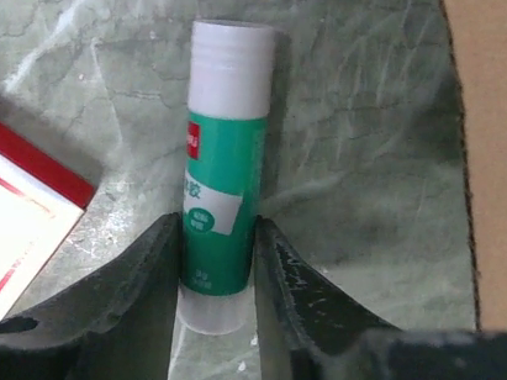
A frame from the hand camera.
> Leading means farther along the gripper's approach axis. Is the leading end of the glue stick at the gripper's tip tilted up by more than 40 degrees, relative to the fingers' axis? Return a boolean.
true
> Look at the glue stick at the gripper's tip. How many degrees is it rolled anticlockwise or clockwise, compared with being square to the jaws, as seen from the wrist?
clockwise by 6 degrees
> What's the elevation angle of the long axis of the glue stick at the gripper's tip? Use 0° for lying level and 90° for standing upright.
0 degrees
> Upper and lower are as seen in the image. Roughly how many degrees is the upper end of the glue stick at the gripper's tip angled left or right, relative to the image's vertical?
right by 5 degrees
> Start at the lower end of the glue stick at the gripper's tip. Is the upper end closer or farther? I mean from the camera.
closer
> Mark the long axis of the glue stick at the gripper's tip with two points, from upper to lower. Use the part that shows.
column 238, row 22 and column 210, row 334
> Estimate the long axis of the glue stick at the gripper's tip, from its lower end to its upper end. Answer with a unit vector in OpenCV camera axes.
[0.10, -0.93, -0.35]
